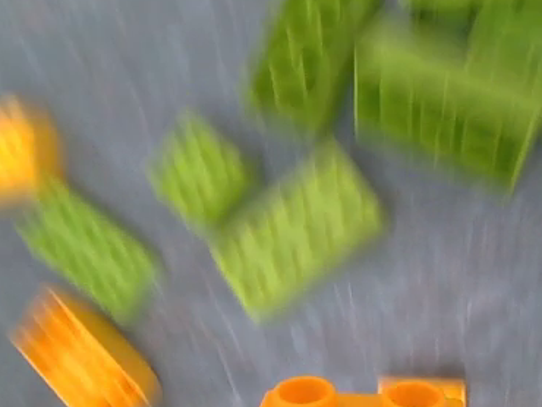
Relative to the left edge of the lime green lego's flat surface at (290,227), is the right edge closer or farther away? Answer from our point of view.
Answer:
Closer.
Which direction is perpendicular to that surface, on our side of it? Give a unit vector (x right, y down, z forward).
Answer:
(-0.40, -0.14, -0.90)
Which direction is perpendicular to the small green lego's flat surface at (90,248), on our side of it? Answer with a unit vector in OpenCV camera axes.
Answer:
(-0.40, -0.16, -0.90)
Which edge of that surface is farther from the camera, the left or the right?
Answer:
Left.
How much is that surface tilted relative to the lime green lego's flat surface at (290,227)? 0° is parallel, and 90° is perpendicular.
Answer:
1 degree.
